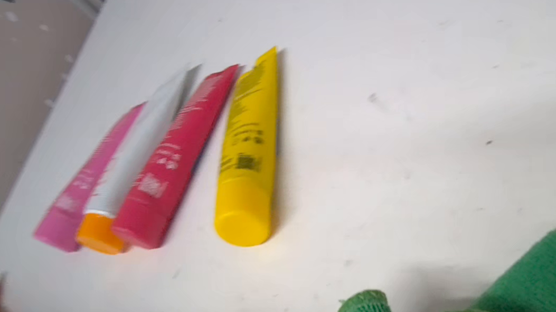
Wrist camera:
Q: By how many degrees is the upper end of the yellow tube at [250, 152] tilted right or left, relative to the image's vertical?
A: 5° right
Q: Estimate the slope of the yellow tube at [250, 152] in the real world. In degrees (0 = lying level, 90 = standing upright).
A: 8°
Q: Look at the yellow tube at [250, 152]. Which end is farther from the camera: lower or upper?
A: The upper end
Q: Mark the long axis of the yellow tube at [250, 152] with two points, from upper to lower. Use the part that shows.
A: [260, 43] and [241, 246]
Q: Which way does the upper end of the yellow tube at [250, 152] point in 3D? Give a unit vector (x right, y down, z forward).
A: x=0.07, y=-0.68, z=0.73
